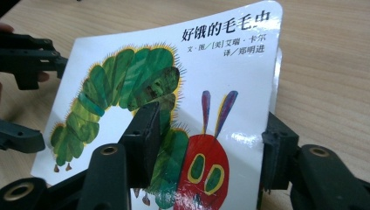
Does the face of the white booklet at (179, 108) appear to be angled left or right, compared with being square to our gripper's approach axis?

Left

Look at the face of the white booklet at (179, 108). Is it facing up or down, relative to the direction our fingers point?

Up

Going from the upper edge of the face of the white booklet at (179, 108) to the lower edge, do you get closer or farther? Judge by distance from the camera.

Closer

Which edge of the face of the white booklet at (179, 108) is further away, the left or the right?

Left

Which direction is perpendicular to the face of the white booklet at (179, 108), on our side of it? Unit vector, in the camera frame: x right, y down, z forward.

[-0.46, -0.25, -0.85]

